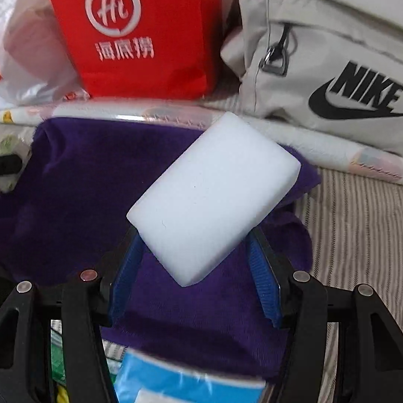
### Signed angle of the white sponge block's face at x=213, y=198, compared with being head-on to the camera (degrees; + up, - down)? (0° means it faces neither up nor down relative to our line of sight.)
16

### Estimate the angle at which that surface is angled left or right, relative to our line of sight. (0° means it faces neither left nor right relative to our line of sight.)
8 deg left

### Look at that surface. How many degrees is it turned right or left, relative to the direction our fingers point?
16 deg left

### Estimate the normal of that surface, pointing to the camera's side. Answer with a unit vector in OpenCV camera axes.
[-0.19, -0.27, -0.95]

